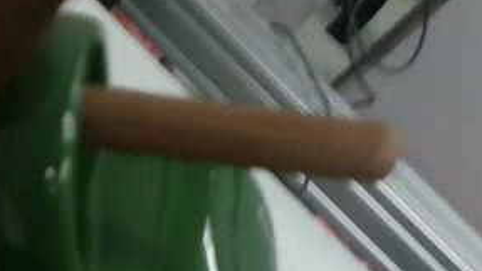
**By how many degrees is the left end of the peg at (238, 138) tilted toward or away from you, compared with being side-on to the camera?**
Away by 7 degrees.

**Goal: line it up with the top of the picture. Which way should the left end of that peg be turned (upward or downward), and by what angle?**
Turn it down by 6 degrees.

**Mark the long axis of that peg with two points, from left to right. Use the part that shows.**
(83, 120) and (401, 156)

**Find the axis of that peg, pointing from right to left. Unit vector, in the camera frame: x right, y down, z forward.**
(-0.98, -0.12, 0.12)

